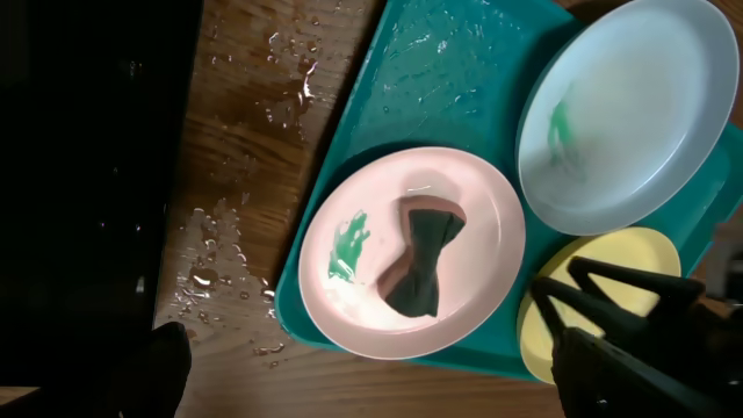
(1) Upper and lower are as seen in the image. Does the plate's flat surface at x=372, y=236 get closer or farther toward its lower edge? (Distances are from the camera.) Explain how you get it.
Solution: Normal (right, down, forward): [0.25, 0.36, -0.90]
Result: farther
